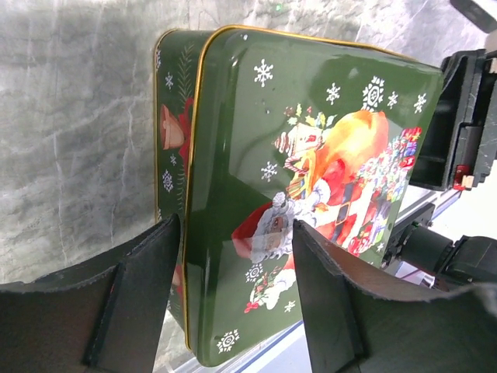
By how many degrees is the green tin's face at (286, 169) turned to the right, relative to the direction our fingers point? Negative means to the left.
39
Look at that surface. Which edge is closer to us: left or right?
left
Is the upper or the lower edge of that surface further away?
lower
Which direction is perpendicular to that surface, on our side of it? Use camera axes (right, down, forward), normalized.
[0.58, 0.37, -0.72]
